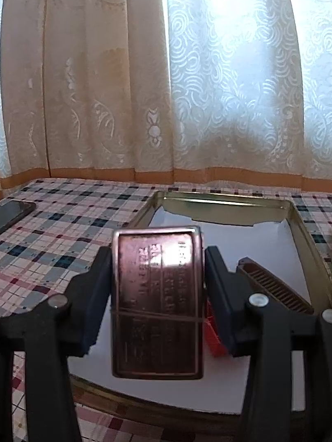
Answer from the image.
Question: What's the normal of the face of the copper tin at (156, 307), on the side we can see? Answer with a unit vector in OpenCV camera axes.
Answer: [-0.06, -0.31, -0.95]

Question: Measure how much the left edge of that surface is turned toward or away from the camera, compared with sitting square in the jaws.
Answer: away by 6°

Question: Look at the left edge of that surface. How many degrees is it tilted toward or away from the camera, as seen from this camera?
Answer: away by 5°

